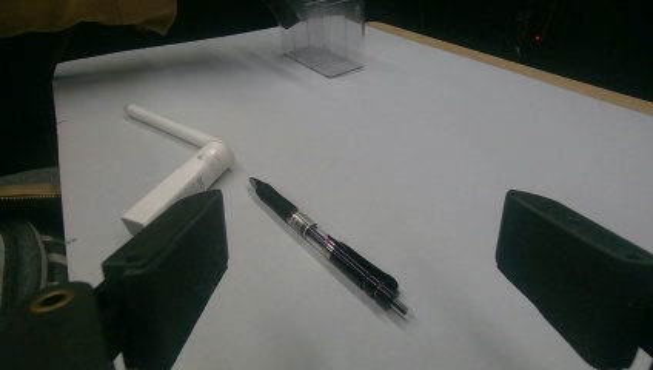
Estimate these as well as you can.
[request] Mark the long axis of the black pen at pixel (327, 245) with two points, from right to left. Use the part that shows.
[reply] (411, 313) and (249, 180)
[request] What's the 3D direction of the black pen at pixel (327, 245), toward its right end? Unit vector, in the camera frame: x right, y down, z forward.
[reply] x=0.68, y=0.46, z=-0.57
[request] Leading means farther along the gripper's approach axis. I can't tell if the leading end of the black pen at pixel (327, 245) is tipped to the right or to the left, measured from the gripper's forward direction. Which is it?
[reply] to the left
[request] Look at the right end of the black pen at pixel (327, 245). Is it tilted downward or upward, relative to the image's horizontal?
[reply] downward
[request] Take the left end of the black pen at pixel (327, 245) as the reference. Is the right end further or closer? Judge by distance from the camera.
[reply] closer
